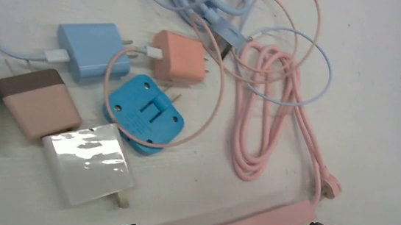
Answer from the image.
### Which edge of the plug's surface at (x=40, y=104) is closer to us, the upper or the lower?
the lower edge

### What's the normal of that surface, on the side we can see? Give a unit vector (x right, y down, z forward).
x=0.47, y=-0.23, z=-0.85

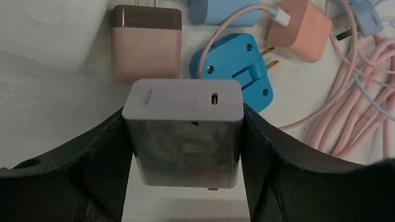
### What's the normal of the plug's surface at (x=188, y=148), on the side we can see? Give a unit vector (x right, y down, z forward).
x=-0.06, y=0.71, z=-0.70

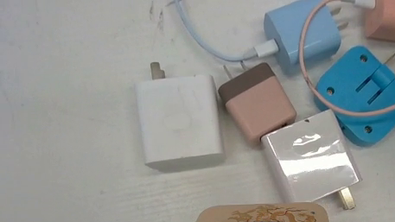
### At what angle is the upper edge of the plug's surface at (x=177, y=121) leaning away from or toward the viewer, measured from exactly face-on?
16 deg away from the viewer

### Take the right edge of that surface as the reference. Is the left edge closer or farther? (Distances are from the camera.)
farther

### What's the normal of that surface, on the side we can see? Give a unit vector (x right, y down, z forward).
x=-0.15, y=-0.31, z=-0.94

